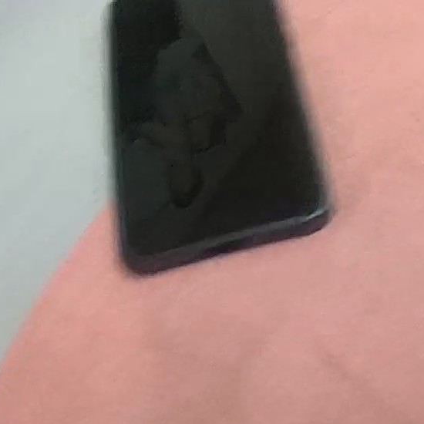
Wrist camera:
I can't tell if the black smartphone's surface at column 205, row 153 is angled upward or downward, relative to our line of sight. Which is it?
Upward.
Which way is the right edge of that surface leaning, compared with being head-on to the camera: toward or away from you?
Toward me.
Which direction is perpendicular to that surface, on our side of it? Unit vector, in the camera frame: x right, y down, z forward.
x=-0.27, y=-0.41, z=-0.87
